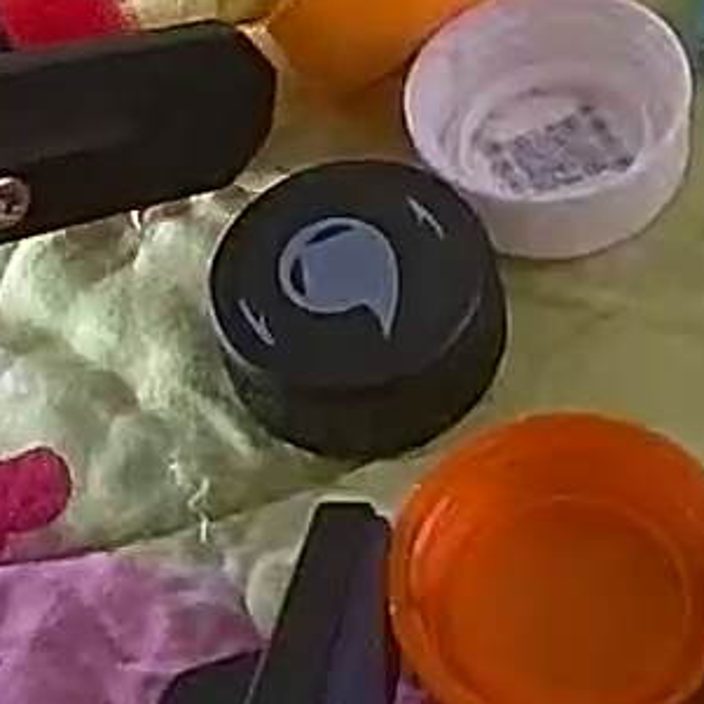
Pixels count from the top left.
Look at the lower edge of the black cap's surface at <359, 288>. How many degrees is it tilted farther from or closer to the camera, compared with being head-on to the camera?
closer to the camera by 33 degrees
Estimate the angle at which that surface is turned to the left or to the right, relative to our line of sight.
to the left by 12 degrees
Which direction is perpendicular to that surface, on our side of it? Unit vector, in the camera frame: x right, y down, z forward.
x=-0.18, y=-0.49, z=-0.85
